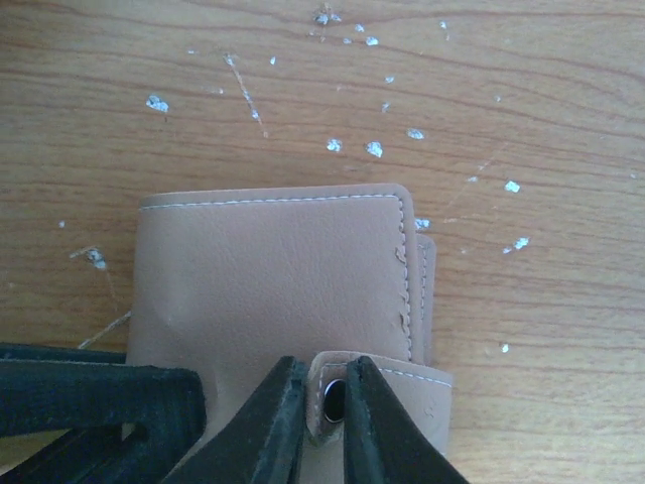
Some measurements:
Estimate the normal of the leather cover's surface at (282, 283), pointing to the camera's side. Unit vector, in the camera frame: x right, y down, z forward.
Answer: (0.14, -0.03, -0.99)
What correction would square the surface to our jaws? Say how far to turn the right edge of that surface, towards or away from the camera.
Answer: turn it towards the camera by 9 deg
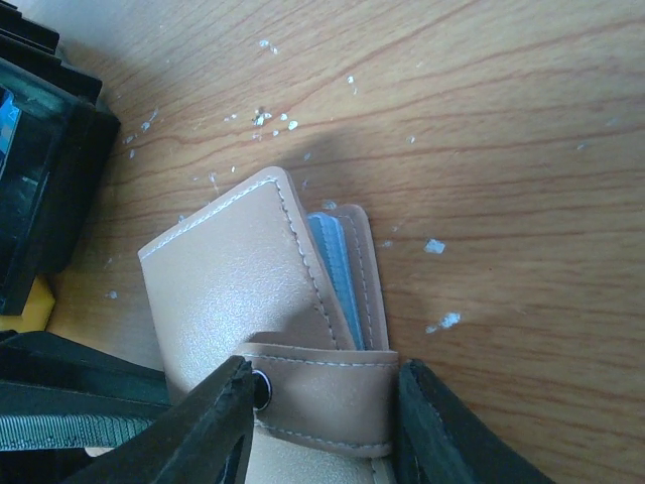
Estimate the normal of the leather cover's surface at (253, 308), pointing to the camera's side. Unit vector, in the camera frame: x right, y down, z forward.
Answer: (-0.54, -0.02, -0.84)
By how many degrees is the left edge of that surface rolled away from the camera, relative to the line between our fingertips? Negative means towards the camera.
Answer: 31
